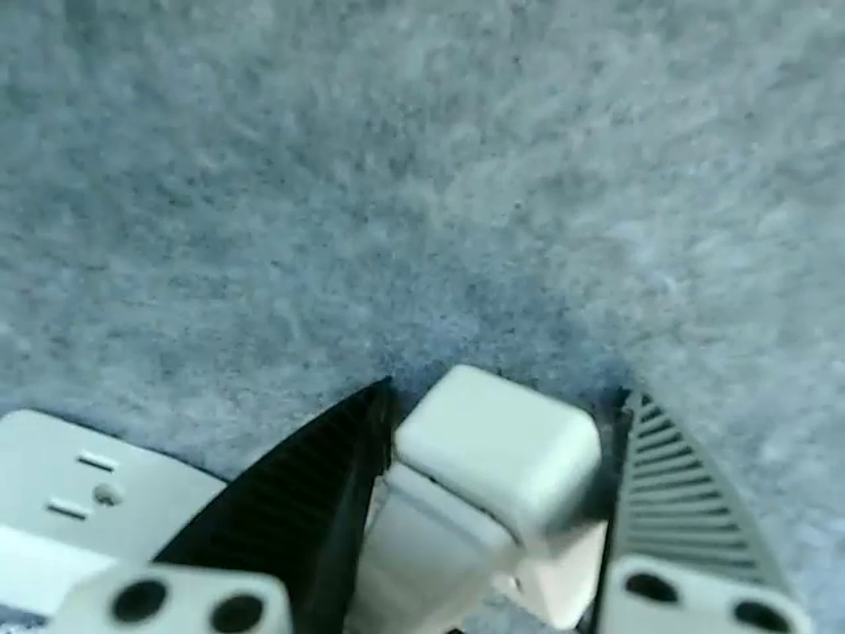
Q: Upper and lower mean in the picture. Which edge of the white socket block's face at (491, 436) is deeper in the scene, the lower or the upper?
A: The upper edge
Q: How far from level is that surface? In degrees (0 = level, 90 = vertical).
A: 69 degrees
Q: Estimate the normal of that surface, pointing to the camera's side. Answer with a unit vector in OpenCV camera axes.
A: (-0.21, -0.61, -0.77)
